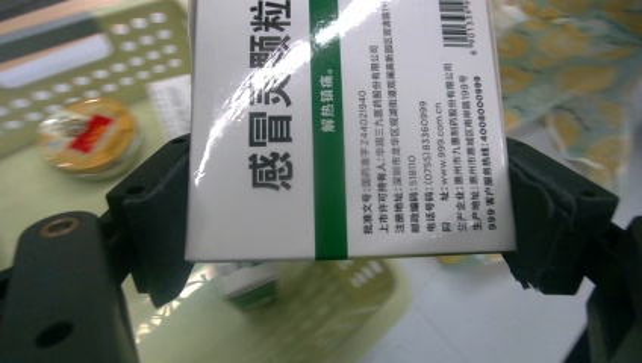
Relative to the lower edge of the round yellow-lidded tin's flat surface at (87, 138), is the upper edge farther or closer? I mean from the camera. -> farther
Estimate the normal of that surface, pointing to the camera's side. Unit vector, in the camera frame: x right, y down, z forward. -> x=0.14, y=-0.43, z=-0.89
